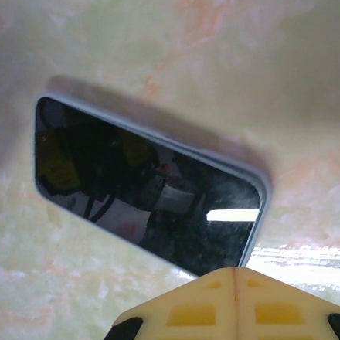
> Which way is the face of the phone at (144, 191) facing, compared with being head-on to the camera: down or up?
Down.
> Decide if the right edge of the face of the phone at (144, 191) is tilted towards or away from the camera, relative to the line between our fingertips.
Towards the camera.
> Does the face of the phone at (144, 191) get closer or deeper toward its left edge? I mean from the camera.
Deeper.
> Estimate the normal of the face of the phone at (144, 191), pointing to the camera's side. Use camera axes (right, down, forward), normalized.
(-0.47, 0.25, -0.84)
